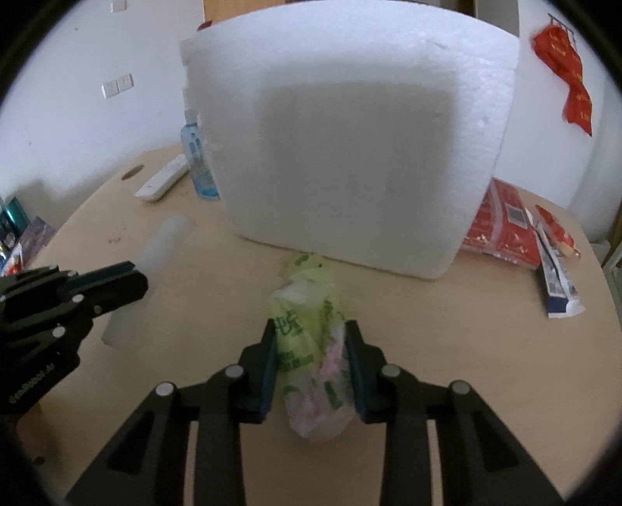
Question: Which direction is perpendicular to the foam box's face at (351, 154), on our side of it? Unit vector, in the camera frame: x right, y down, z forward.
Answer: [-0.33, 0.72, -0.61]

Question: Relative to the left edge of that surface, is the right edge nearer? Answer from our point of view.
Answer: yes

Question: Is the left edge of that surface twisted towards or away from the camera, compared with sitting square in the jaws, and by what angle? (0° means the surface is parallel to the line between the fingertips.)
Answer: 19 degrees away

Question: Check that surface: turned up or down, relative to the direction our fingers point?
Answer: down

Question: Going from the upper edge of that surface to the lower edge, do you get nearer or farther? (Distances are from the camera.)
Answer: farther

